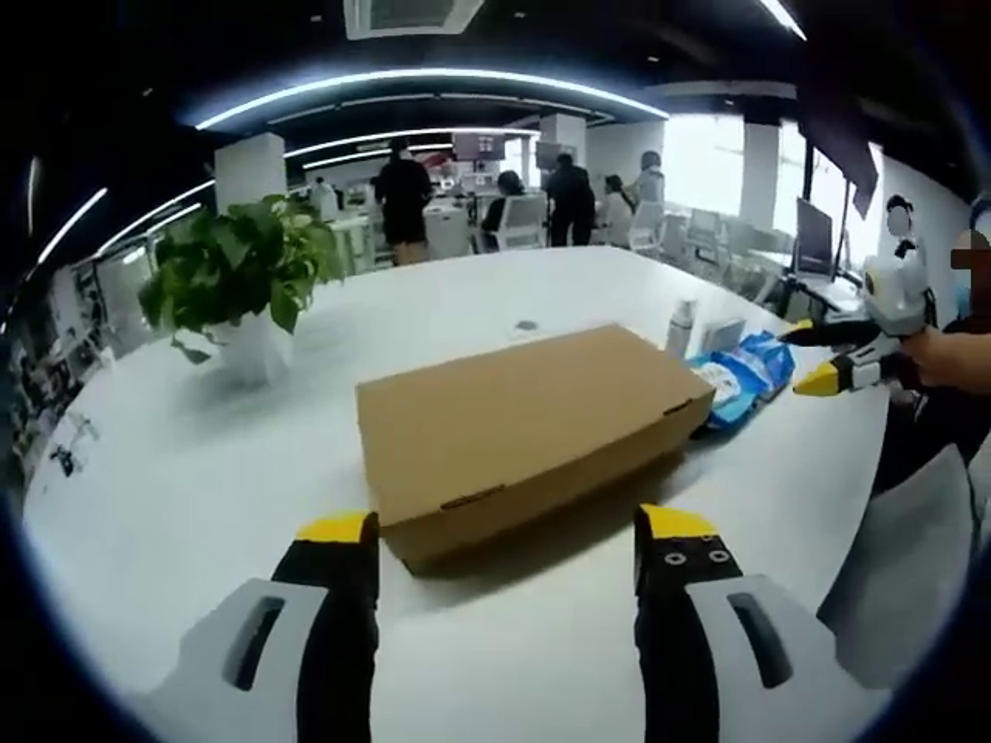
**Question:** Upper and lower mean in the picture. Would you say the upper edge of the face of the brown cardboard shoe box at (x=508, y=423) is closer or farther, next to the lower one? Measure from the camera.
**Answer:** farther

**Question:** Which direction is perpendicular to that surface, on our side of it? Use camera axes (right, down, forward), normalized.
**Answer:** [-0.04, -0.84, -0.55]

